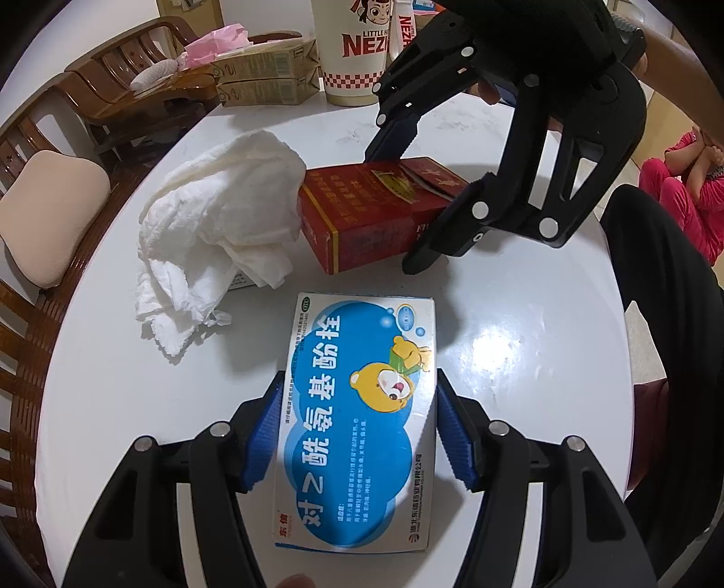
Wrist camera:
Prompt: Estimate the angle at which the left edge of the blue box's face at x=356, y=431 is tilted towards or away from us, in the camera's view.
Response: 1 degree towards

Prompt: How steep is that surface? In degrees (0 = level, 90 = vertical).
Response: 2 degrees

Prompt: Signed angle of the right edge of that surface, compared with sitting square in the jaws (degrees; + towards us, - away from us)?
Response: -1

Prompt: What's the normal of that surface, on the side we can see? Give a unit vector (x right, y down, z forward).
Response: x=0.03, y=-0.48, z=-0.88

